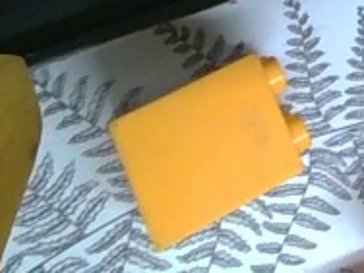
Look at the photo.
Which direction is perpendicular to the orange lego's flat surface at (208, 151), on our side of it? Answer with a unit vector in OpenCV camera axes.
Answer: (0.03, 0.06, -1.00)
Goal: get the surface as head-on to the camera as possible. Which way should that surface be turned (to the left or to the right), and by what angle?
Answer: Turn it left by 3 degrees
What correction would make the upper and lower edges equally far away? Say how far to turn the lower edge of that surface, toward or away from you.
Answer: Turn it toward me by 5 degrees
